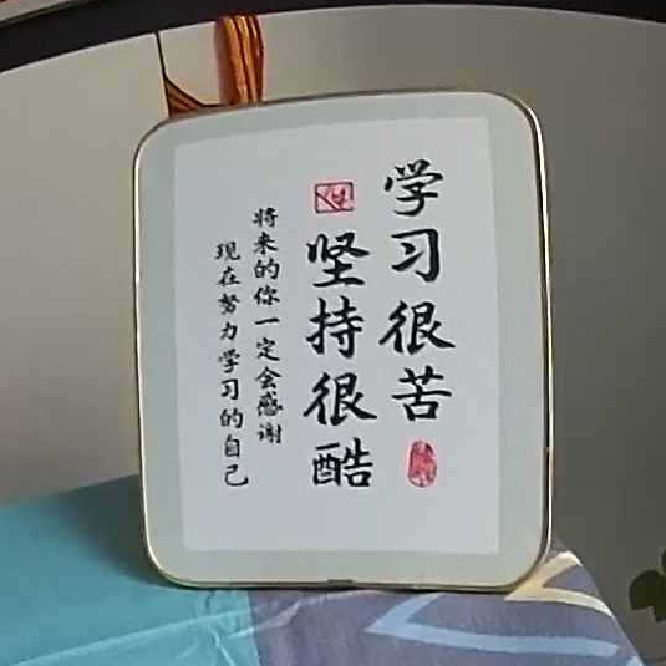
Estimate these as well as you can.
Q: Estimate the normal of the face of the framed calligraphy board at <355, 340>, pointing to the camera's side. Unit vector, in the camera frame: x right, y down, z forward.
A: [-0.19, -0.12, -0.97]
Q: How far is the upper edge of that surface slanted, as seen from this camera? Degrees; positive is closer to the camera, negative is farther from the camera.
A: -7
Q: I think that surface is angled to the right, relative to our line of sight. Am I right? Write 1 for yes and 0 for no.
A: 0
